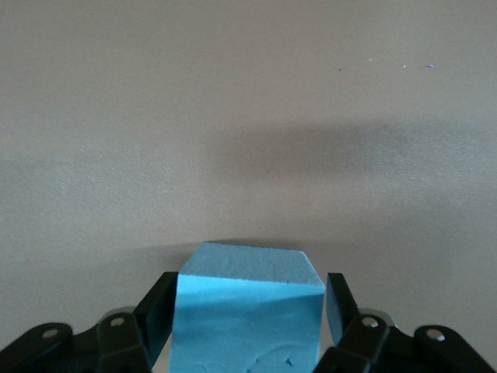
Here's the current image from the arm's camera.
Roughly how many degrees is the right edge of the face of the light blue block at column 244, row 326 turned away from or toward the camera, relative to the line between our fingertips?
Away from the camera by 4°.
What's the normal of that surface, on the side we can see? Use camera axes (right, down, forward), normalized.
[-0.01, 0.05, -1.00]
